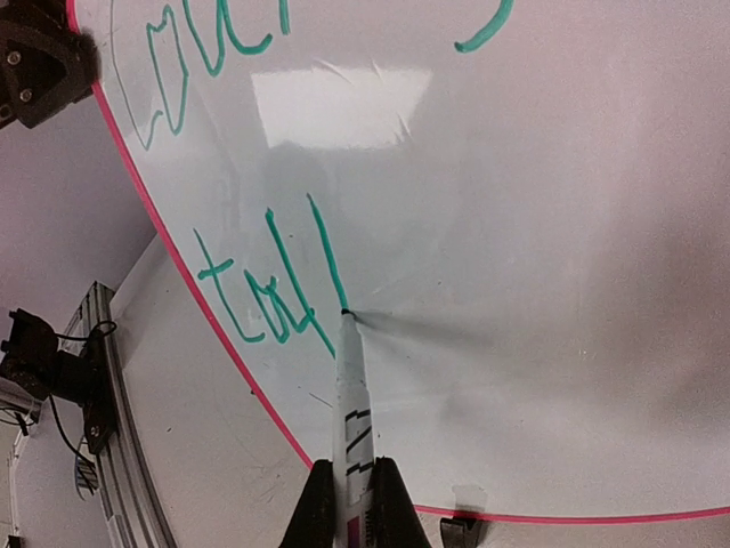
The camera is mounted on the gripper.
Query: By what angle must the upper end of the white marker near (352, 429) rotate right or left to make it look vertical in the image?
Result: turn it 2 deg right
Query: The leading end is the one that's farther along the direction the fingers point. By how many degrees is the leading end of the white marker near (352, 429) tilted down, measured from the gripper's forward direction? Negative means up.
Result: -8
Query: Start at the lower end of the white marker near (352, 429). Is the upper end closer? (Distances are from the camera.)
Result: no
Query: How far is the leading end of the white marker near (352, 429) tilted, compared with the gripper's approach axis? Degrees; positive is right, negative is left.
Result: -2
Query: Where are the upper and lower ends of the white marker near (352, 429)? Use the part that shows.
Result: (349, 310) and (356, 547)
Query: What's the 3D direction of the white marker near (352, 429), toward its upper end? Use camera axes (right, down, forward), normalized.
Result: [-0.05, -0.57, 0.82]
